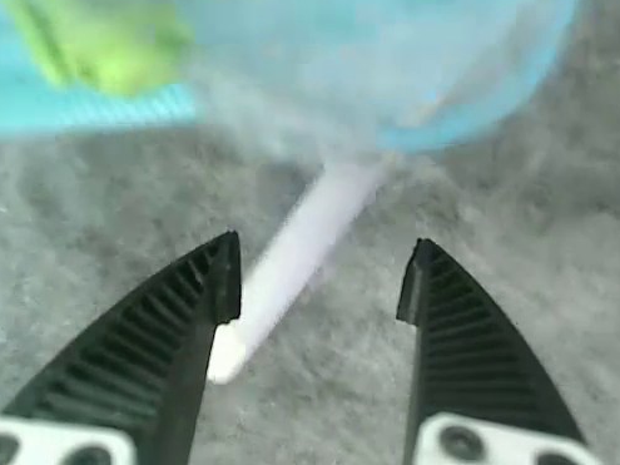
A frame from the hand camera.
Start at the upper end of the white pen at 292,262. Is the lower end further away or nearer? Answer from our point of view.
further away
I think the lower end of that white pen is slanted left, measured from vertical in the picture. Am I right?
yes
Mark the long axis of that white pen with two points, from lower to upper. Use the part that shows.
212,382 and 366,150
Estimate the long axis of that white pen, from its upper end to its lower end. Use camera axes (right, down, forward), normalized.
x=-0.54, y=0.80, z=0.26
